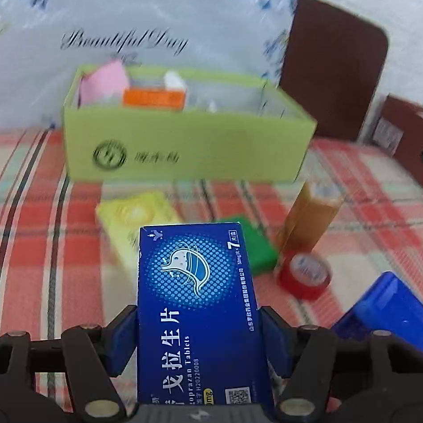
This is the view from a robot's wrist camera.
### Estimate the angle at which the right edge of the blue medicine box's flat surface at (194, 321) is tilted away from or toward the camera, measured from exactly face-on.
1 deg away.

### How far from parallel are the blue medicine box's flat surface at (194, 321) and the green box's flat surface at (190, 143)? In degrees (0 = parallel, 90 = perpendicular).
84 deg.

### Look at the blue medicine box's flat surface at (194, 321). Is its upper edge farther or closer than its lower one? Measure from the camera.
Farther.

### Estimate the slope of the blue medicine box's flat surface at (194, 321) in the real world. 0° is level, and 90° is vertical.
12 deg.

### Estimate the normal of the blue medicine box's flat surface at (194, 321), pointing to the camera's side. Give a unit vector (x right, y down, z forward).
x=0.06, y=-0.65, z=-0.76

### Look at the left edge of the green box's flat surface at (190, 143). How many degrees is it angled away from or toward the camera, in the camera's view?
12 deg toward.

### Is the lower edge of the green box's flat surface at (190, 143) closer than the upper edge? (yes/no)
No.

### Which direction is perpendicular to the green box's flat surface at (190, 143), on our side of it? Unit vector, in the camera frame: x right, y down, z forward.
x=0.22, y=0.68, z=-0.70

